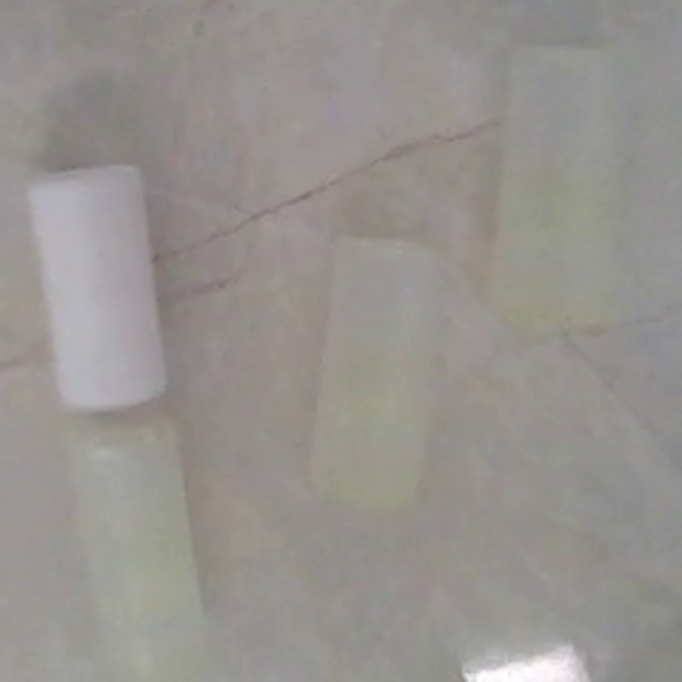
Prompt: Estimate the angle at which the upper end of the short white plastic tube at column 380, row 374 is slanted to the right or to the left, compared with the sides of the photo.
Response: right by 7 degrees

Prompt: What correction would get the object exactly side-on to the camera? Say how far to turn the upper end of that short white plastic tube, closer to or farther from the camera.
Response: turn it farther from the camera by 16 degrees

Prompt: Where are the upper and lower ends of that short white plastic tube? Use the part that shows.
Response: column 397, row 242 and column 362, row 507

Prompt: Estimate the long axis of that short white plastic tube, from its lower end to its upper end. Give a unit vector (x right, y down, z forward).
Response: (0.11, -0.96, -0.25)

